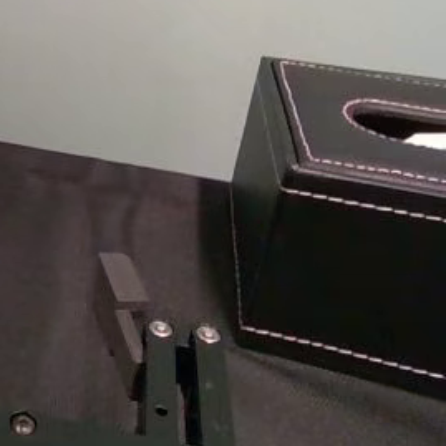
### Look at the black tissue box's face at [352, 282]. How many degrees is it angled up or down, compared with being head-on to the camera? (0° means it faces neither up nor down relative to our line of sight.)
down by 38 degrees

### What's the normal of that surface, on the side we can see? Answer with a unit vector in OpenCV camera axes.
(-0.02, 0.56, -0.83)

